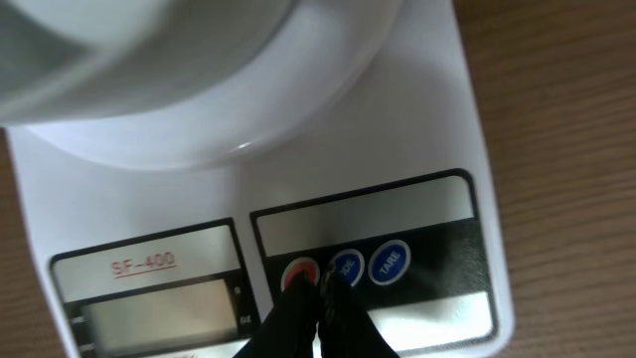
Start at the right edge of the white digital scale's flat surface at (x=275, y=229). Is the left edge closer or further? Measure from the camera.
Further.

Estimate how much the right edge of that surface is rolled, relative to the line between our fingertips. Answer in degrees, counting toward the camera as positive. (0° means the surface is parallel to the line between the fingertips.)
5

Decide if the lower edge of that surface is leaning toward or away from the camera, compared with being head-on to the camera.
Away.

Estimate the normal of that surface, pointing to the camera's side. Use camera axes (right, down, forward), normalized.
[-0.09, 0.11, -0.99]

